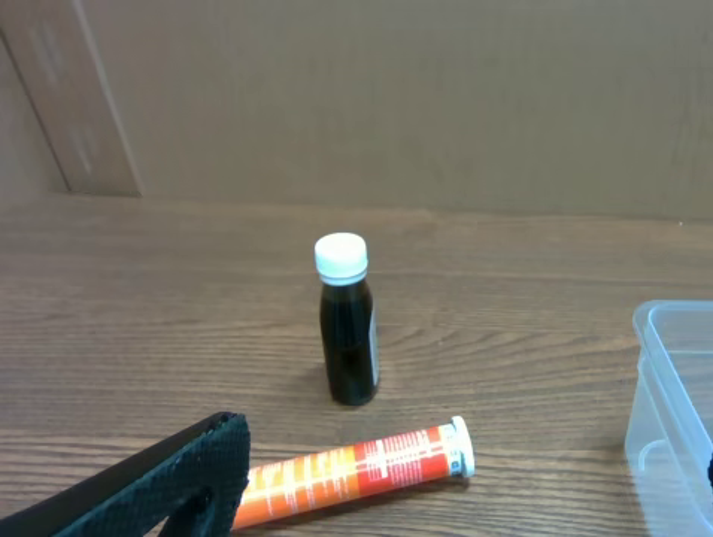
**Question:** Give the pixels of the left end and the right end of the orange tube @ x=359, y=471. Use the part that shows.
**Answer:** x=231, y=503 and x=470, y=443

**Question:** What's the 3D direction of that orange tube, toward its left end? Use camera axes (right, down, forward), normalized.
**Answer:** (-0.99, 0.16, -0.01)

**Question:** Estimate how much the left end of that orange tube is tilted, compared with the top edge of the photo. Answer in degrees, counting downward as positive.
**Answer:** 14

